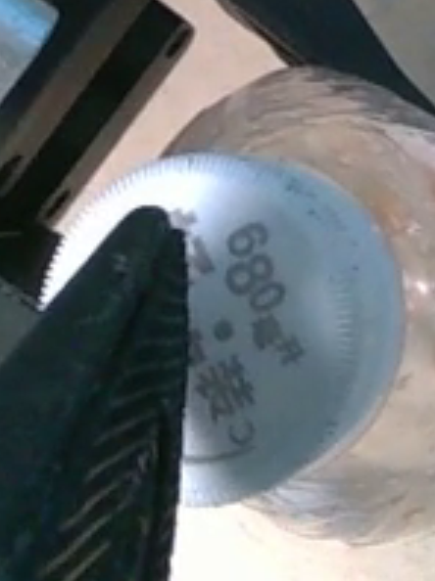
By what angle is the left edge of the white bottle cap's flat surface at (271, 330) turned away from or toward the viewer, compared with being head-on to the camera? 5° away from the viewer.
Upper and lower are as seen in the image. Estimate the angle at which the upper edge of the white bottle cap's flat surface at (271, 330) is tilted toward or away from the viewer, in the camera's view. 4° toward the viewer.
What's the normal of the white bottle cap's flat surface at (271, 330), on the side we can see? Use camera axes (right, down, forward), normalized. (-0.13, 0.03, -0.99)
